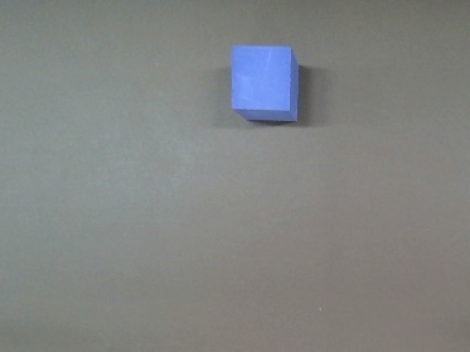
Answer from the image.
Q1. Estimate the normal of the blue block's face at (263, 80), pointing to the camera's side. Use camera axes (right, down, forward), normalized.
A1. [-0.22, -0.06, -0.97]

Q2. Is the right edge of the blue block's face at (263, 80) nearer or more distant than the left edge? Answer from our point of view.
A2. Nearer.

